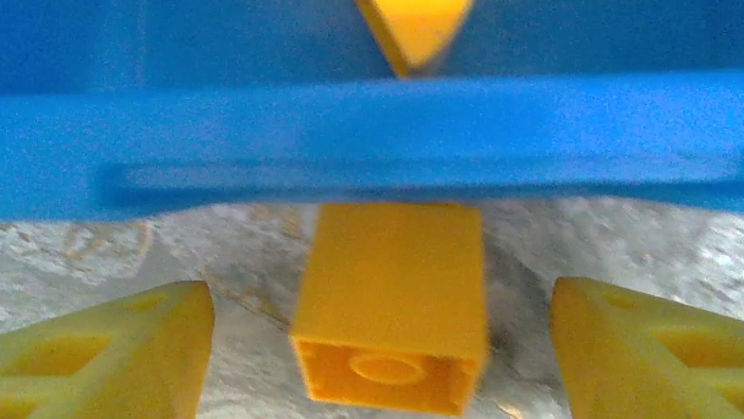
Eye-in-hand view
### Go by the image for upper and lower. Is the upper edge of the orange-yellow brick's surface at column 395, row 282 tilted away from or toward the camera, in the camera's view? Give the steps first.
Normal (right, down, forward): [0.00, -0.54, -0.84]
Result: Away.

